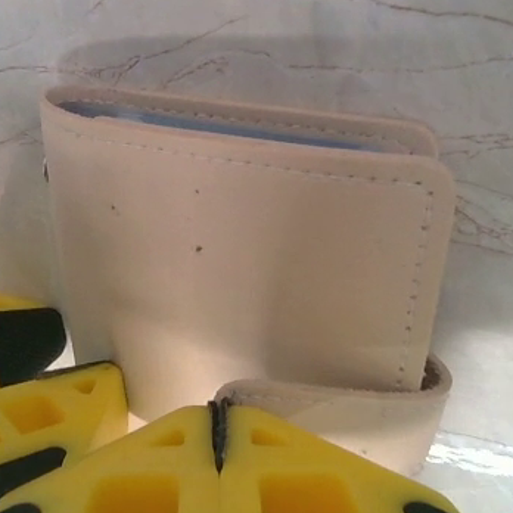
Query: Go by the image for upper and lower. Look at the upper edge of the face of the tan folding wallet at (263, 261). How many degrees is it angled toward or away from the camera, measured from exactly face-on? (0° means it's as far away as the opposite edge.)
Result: toward the camera by 29°
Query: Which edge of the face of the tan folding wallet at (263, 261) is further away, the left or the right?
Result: the left edge
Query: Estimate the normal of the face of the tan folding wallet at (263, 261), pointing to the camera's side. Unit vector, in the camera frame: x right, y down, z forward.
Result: x=-0.42, y=0.43, z=-0.80
